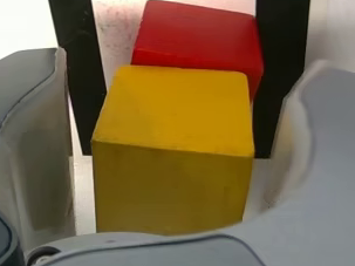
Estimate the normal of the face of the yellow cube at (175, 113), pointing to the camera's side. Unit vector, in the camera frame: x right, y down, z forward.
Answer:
[0.05, -0.75, -0.66]
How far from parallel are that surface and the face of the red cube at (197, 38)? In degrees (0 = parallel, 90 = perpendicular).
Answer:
7°.
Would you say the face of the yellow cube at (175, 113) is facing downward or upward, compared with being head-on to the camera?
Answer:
Up.
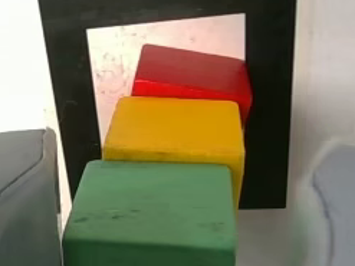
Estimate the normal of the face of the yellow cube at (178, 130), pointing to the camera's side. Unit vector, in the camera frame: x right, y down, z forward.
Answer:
[0.03, -0.90, -0.43]
